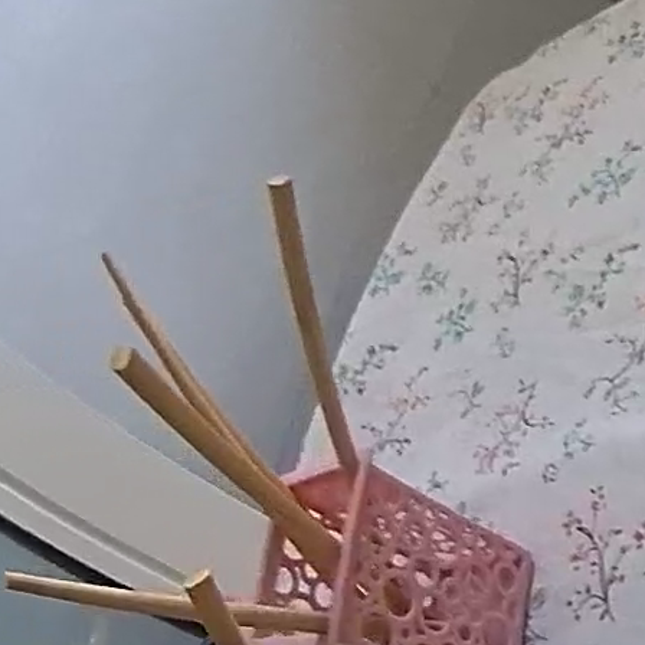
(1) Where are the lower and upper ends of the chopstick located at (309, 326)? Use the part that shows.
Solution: (352, 473) and (278, 176)
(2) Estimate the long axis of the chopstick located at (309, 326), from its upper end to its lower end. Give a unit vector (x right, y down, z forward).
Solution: [0.24, 0.84, 0.49]
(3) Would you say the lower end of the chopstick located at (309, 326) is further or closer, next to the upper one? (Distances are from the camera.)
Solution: Further
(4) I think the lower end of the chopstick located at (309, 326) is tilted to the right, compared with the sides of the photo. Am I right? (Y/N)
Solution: Y
